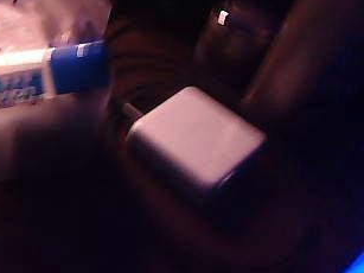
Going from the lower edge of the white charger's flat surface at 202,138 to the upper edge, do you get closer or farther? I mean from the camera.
Farther

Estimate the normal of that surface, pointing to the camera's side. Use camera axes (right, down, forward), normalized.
[0.28, -0.64, -0.72]

